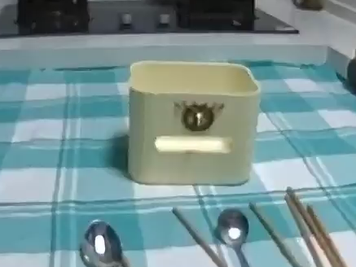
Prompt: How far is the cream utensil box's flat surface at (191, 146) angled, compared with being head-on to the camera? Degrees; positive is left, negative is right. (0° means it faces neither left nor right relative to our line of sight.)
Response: -6

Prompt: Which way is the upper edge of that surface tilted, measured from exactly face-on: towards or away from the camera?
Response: towards

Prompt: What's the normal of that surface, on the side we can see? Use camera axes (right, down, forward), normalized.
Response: [0.07, 0.42, -0.90]

